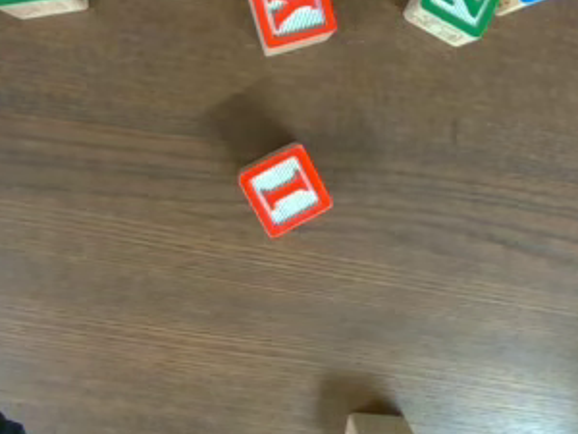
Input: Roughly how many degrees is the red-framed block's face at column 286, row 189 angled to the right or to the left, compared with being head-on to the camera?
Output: 2° to the right
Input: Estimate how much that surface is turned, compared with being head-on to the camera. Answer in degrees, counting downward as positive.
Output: 6
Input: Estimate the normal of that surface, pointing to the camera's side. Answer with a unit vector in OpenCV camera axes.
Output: [0.04, 0.16, -0.99]
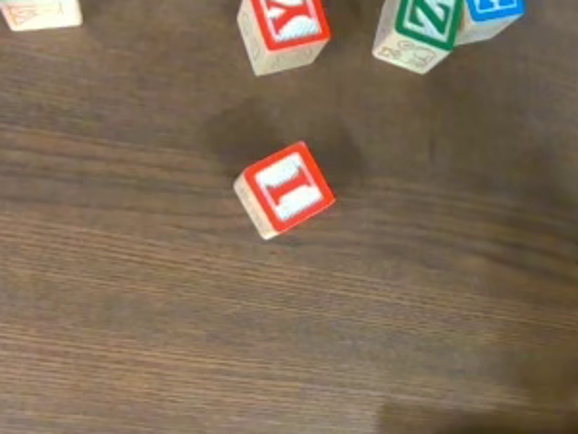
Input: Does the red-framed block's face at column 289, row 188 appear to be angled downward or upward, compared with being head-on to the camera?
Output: Upward
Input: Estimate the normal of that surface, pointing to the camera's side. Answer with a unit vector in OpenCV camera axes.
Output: [0.21, -0.11, -0.97]
